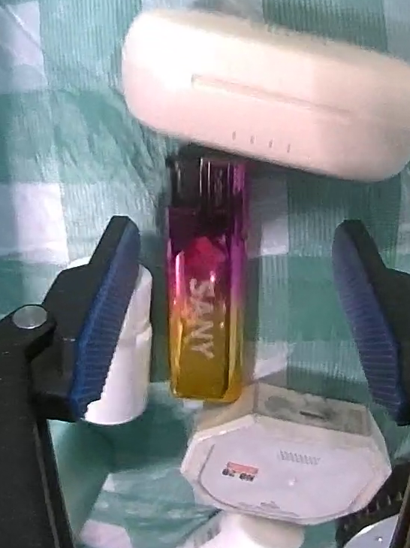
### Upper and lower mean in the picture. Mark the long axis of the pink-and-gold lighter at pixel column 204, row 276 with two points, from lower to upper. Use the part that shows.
column 204, row 404 and column 206, row 147

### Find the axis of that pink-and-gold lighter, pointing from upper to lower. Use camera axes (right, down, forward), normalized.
(-0.01, 0.93, 0.36)

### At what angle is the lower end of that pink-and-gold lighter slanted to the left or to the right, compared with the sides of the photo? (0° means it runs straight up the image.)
0 deg.

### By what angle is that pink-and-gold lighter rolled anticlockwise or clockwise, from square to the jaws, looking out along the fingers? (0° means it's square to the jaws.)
Clockwise by 1 deg.

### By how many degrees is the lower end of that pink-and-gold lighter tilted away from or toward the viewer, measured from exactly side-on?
Away by 23 deg.

